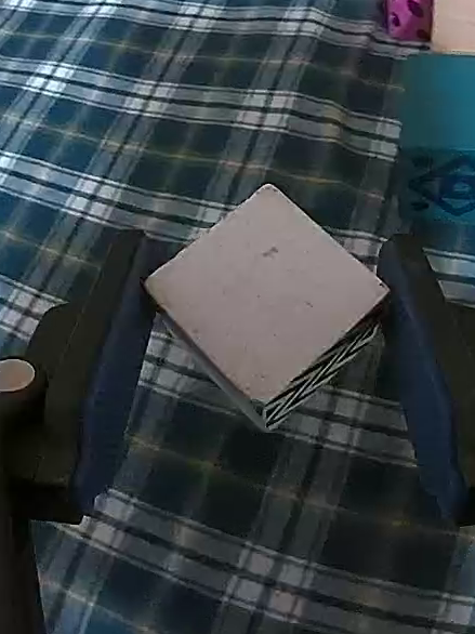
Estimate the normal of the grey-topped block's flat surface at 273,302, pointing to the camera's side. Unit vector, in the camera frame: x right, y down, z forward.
x=-0.09, y=-0.24, z=-0.97
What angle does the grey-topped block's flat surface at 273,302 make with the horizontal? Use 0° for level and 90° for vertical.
13 degrees.
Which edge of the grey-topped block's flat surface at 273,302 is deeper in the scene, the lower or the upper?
Upper.
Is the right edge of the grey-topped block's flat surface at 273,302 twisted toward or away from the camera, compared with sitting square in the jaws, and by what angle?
Toward by 3 degrees.
